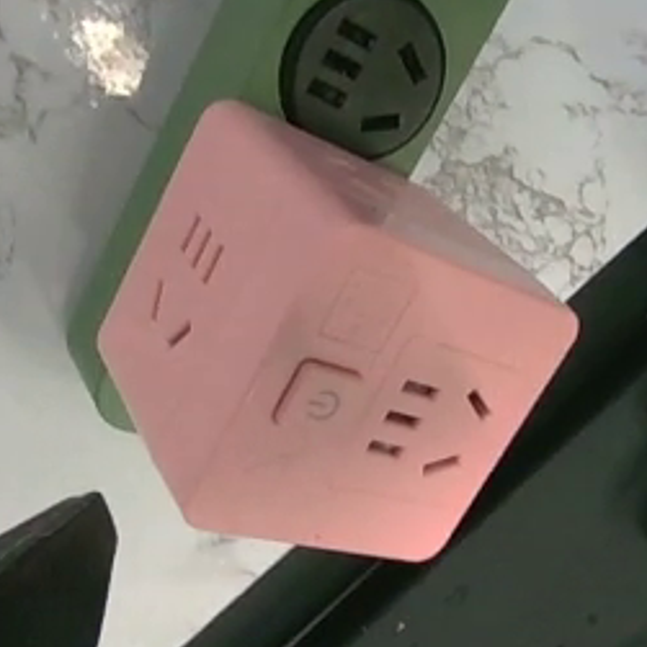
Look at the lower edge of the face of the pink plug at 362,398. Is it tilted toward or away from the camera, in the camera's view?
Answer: Away from the camera
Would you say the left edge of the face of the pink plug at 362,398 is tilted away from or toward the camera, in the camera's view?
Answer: Toward the camera
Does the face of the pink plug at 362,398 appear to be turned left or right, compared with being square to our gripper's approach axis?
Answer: Right
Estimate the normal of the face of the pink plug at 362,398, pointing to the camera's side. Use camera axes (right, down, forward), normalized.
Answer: x=0.33, y=0.44, z=-0.83
